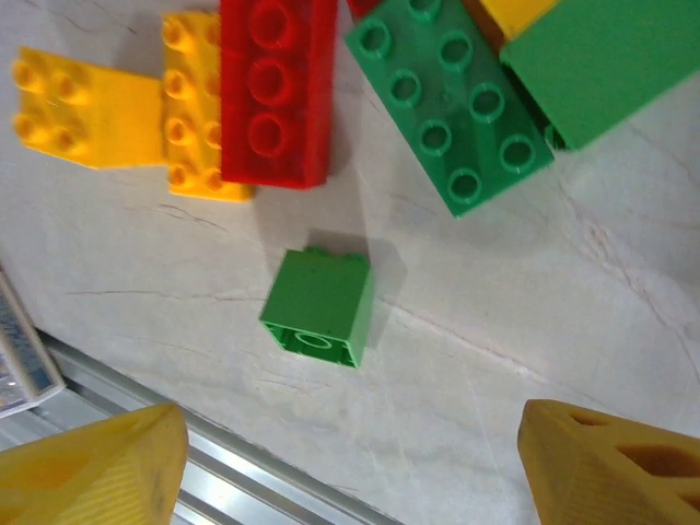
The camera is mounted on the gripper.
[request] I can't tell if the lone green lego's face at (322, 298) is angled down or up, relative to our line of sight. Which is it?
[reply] Up
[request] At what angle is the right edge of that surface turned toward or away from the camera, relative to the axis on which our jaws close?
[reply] Toward by 6 degrees
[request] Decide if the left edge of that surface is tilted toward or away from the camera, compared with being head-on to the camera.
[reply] Away
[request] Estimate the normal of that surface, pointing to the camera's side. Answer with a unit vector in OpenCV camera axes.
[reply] (-0.11, -0.47, -0.87)
